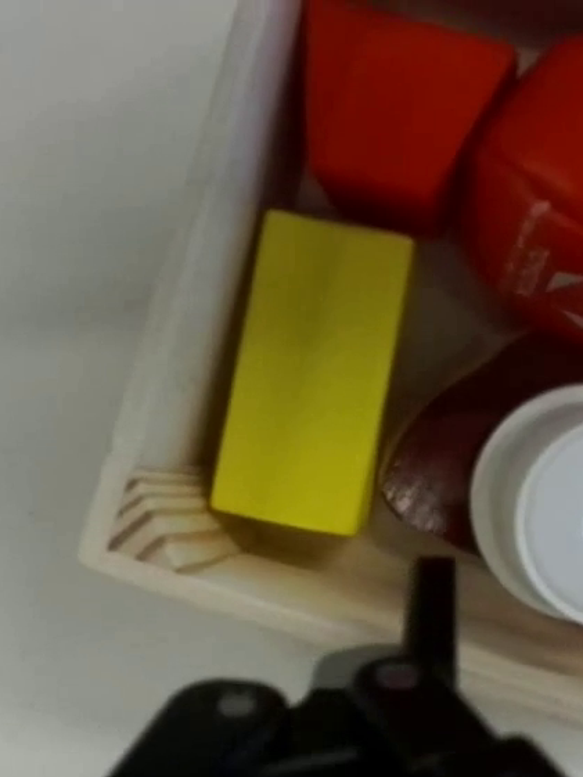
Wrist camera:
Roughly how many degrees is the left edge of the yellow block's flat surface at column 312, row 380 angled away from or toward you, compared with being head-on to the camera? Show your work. Normal (right, down, forward): [-0.14, -0.03, -0.99]
Result: 7 deg away from me
